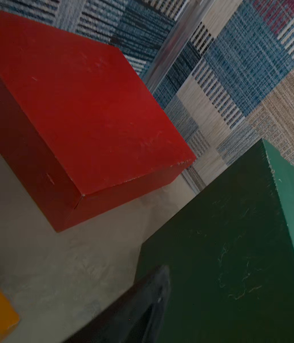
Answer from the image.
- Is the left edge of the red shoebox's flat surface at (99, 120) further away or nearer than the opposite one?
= nearer
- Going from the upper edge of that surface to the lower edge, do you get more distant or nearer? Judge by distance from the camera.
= nearer
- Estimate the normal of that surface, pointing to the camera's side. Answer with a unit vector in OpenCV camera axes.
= [0.43, -0.55, -0.72]
